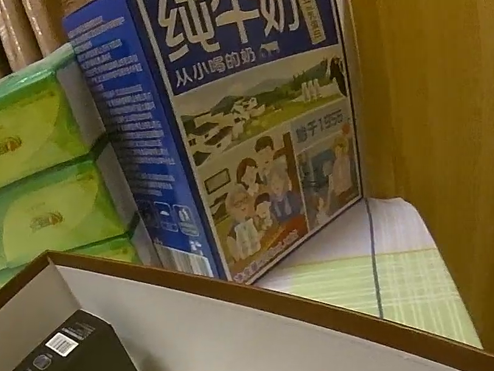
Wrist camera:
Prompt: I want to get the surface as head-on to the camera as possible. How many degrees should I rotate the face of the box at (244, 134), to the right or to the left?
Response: turn it left by 45 degrees

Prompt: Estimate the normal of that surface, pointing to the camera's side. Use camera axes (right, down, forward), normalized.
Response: [0.71, 0.12, -0.69]

